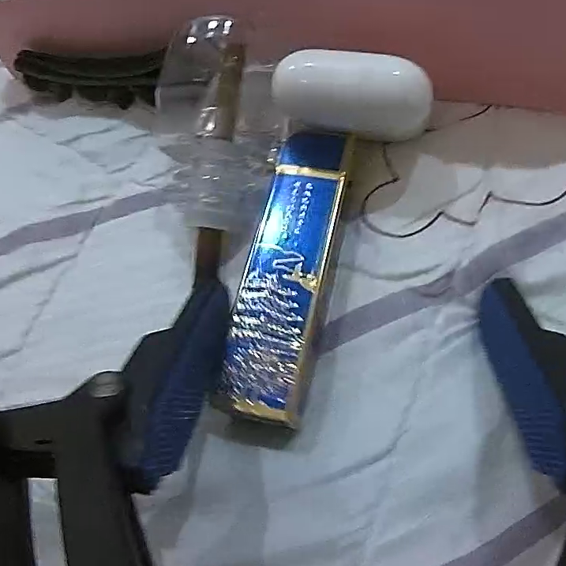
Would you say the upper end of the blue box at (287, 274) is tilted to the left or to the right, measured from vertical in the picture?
To the right

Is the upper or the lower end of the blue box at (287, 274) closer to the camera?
The lower end

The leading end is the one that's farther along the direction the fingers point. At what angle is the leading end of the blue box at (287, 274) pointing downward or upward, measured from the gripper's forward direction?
44° upward

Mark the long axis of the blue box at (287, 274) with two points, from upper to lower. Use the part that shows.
(322, 129) and (255, 420)

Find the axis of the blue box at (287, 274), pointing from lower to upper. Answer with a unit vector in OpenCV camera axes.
x=0.22, y=-0.94, z=0.27

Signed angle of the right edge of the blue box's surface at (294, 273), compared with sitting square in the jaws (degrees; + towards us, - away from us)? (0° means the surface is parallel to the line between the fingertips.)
0

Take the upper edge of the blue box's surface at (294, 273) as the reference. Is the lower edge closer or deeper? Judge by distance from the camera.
Closer

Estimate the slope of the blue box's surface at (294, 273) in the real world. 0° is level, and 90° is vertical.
7°

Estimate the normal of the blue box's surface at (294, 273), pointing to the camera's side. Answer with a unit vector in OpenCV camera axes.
x=-0.13, y=-0.30, z=-0.94

